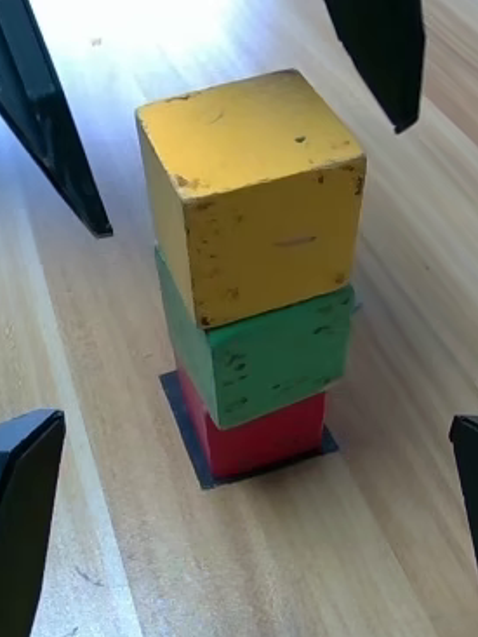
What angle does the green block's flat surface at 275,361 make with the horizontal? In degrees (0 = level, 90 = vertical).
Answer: 90°
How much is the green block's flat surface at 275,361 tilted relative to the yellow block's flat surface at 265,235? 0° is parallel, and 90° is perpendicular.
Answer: 8°
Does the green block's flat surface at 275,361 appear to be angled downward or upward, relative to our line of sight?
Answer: Down
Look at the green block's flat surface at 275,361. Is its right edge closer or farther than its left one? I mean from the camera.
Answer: Farther
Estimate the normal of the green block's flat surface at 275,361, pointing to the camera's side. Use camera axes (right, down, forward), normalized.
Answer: (0.38, 0.64, -0.66)
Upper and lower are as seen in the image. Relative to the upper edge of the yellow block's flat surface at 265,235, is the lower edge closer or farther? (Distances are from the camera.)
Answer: Farther
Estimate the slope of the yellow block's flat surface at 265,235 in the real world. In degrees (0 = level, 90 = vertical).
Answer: 83°
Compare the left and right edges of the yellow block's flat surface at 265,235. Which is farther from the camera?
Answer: Right
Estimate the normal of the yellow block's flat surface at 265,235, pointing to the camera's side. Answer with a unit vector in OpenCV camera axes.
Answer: (0.30, 0.58, -0.76)
